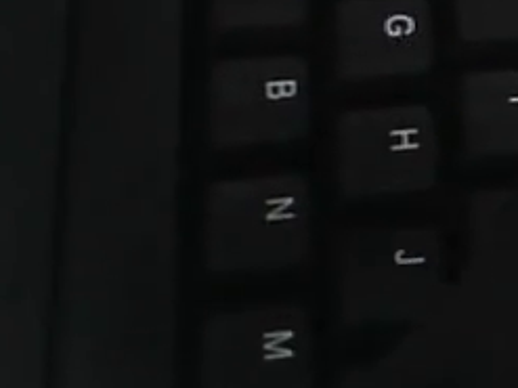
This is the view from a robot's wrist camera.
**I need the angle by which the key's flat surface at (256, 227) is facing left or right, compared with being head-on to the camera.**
left by 10°

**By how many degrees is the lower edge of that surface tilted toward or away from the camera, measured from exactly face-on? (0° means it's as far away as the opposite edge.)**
toward by 8°

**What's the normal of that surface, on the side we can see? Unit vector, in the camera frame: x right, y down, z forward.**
[-0.16, -0.17, -0.97]

